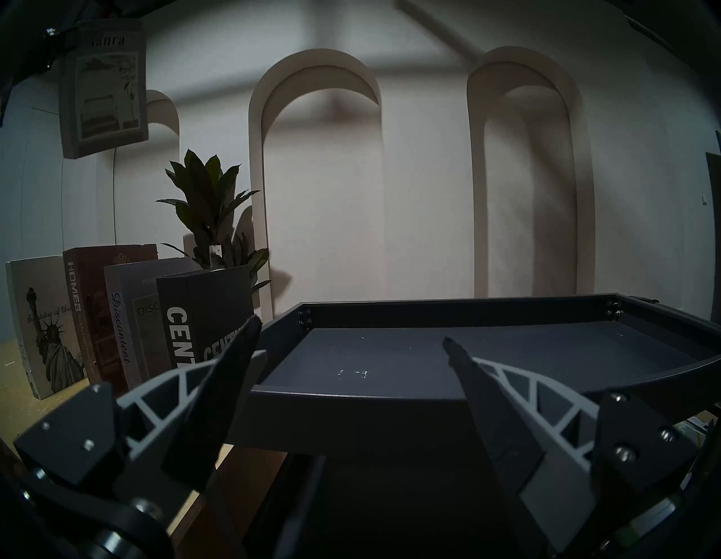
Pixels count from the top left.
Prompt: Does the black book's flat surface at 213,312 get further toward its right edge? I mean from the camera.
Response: yes

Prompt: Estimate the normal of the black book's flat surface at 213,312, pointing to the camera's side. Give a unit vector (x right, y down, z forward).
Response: [0.99, -0.04, -0.10]

